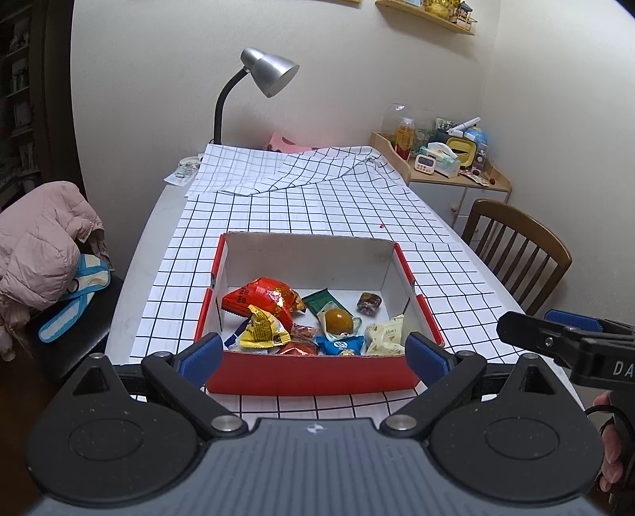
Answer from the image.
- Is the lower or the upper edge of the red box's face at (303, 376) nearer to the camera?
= Upper.
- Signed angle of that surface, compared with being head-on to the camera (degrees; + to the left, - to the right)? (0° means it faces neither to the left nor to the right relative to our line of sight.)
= -5
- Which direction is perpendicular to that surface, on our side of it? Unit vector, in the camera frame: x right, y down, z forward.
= (0.07, 0.66, -0.75)
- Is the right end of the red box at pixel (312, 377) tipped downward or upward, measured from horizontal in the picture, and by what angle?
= Up by 1°.
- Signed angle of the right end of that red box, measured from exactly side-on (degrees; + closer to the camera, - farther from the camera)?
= -6
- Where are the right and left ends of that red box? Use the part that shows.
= (418, 370) and (207, 374)
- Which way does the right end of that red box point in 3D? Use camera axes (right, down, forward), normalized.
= (0.99, 0.02, 0.10)
